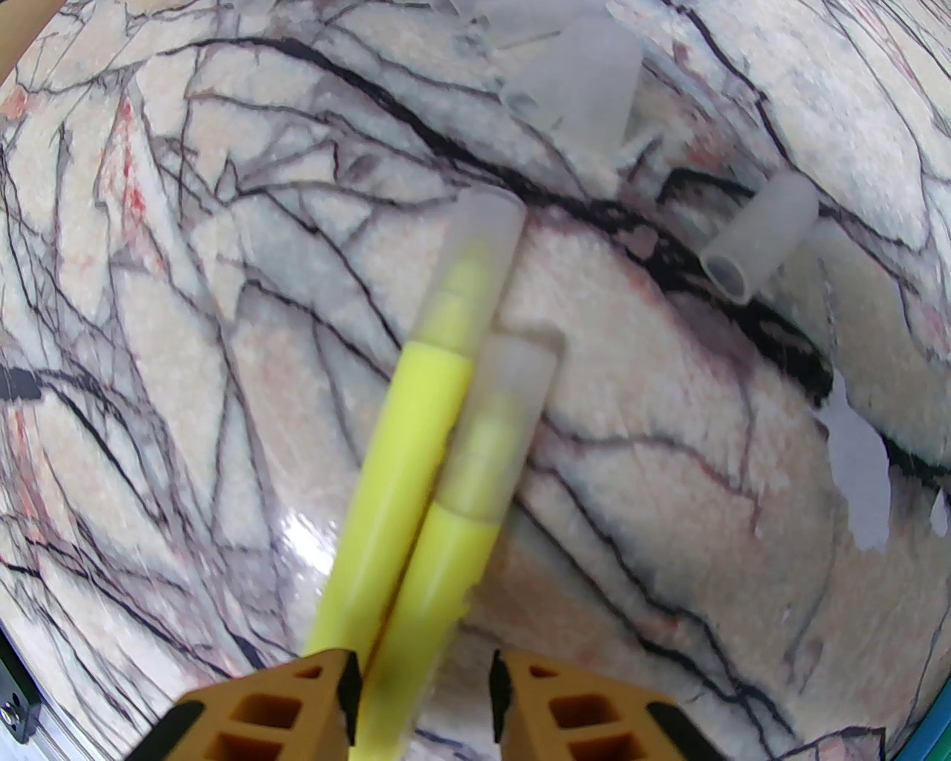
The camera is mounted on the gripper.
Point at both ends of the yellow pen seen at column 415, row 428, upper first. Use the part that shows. column 498, row 189 and column 332, row 664
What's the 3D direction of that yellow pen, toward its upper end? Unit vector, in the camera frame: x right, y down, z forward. [0.32, -0.94, 0.12]
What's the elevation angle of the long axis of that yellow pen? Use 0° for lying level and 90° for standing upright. 3°.
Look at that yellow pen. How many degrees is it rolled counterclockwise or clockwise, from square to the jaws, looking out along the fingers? 23° clockwise.
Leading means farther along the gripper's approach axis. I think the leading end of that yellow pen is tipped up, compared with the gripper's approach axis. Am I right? Yep.
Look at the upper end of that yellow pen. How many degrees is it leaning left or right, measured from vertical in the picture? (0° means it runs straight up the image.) 19° right.
